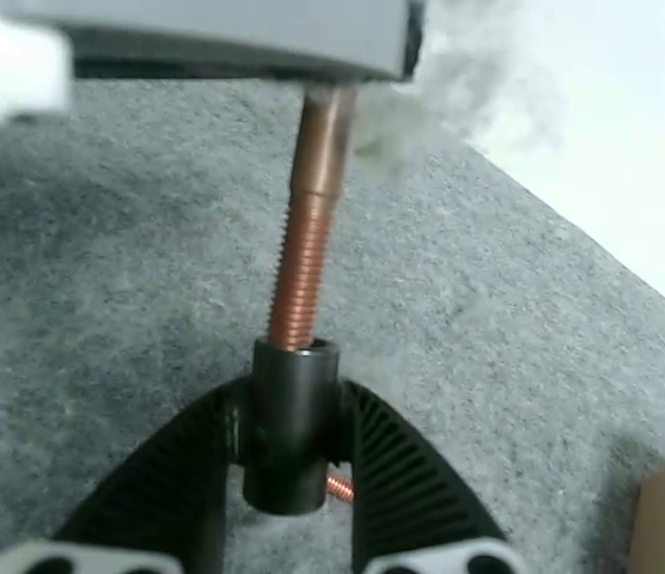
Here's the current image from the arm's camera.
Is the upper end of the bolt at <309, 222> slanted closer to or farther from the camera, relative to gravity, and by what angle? farther by 35°
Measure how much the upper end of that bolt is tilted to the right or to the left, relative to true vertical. left by 20°
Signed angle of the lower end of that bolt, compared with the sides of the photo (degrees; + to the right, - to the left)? -9
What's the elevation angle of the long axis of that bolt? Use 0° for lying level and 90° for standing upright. 52°
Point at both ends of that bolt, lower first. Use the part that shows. <288, 351> and <332, 85>
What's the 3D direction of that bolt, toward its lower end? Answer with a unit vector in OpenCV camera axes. [-0.17, 0.97, 0.15]
